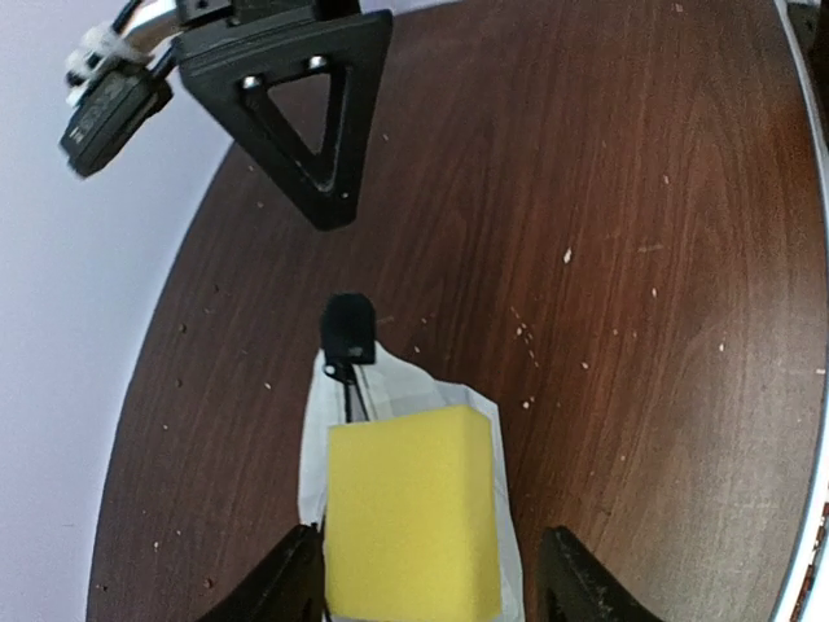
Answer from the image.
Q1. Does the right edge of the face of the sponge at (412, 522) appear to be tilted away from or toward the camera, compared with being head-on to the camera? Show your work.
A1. Normal (right, down, forward): [-0.47, -0.41, -0.78]
Result: Toward the camera

